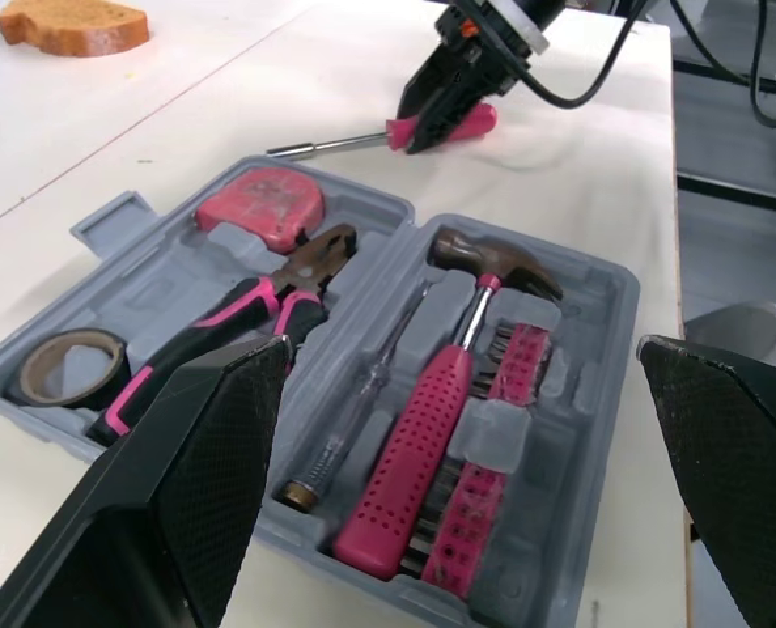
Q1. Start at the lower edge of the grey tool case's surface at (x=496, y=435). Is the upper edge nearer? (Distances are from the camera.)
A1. No.

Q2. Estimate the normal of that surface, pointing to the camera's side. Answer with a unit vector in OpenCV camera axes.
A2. (0.05, -0.68, -0.73)

